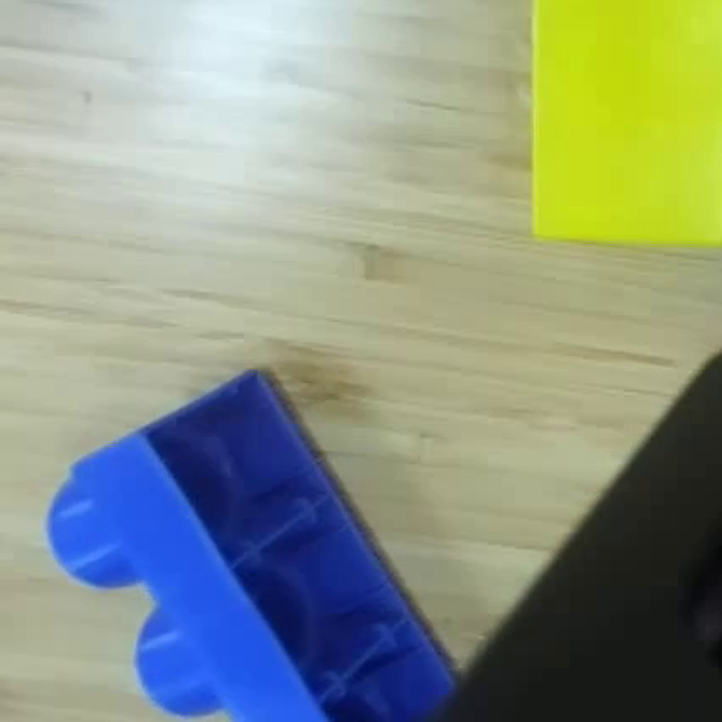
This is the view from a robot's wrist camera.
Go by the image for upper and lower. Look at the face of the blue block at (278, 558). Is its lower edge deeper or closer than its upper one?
closer
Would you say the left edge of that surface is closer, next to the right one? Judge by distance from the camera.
yep
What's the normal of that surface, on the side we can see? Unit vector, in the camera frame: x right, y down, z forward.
(0.67, -0.33, -0.66)
